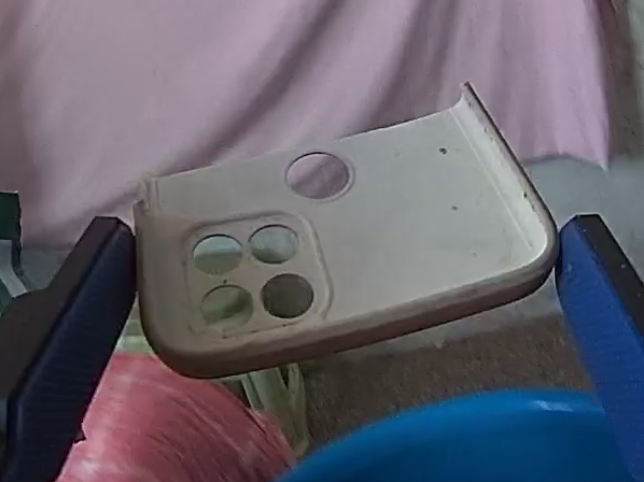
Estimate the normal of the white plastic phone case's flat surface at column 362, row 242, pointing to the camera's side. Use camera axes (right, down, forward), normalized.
x=-0.14, y=-0.57, z=-0.81
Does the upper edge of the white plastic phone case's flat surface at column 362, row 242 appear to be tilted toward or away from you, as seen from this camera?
Away.
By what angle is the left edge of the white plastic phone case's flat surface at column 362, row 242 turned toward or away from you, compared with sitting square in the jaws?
7° away.
